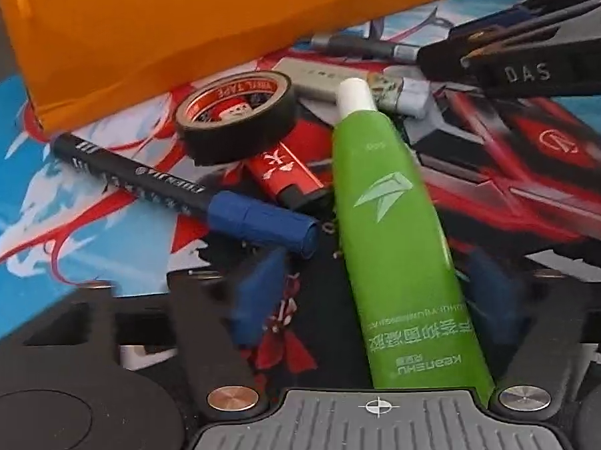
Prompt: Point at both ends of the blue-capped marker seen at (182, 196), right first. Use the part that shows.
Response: (316, 244) and (51, 142)

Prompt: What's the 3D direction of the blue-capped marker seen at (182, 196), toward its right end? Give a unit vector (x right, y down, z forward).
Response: (0.87, 0.28, -0.40)

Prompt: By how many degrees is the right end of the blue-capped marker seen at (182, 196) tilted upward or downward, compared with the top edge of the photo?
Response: 21 degrees down

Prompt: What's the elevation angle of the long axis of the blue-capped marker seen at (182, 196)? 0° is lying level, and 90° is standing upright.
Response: 1 degree

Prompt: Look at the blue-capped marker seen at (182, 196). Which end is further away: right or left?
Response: left

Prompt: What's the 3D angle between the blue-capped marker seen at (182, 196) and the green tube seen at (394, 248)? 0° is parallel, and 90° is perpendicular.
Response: 58 degrees

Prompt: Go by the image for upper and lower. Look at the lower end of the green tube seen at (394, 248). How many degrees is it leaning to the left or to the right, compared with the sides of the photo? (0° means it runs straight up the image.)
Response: 15 degrees right

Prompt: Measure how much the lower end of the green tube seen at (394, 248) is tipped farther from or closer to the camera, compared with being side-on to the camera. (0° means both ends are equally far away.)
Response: 43 degrees closer

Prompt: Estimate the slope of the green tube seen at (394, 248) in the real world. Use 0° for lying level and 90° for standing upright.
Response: 1 degree

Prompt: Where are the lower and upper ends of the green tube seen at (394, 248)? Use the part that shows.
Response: (440, 417) and (349, 78)

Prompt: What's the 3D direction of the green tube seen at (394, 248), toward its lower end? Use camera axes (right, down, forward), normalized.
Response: (0.07, 0.75, -0.66)

